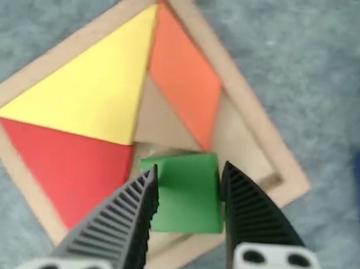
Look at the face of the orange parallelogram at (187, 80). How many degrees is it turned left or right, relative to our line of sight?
Left by 4 degrees
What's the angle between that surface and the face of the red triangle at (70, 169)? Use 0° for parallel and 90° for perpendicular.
2 degrees
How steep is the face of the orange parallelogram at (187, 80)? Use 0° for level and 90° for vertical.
2 degrees
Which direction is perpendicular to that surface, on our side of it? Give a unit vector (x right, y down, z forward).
(-0.09, 0.02, -1.00)
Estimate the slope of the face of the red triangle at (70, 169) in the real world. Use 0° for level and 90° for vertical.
0 degrees
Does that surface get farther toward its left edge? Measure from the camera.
Yes
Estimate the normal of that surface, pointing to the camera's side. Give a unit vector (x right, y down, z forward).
(-0.09, -0.02, -1.00)
